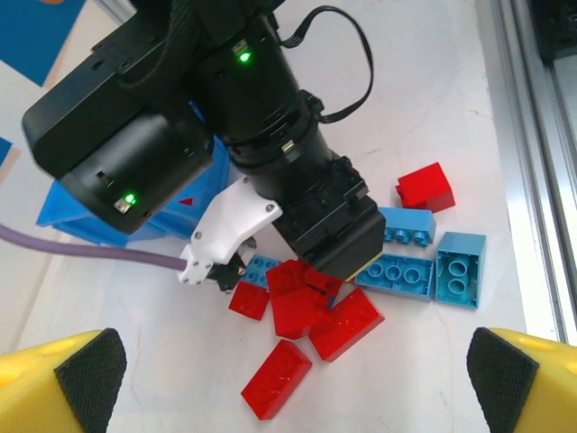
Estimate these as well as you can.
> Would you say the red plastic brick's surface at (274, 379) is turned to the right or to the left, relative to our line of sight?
To the left.
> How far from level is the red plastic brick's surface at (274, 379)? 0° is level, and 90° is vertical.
3 deg.
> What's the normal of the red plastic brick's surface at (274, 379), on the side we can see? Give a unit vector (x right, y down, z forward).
(-0.44, -0.39, -0.81)
